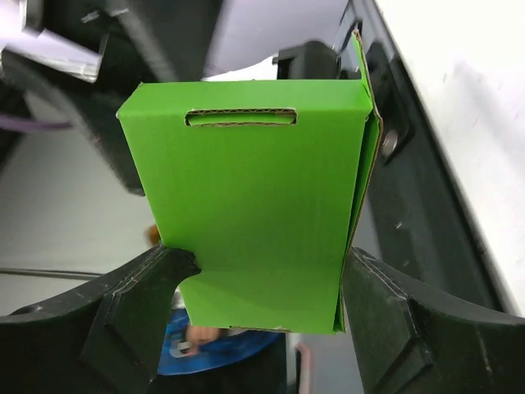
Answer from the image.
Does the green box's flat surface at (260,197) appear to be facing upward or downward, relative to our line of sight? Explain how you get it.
Normal (right, down, forward): (-0.08, 0.64, -0.77)
Result: Downward.
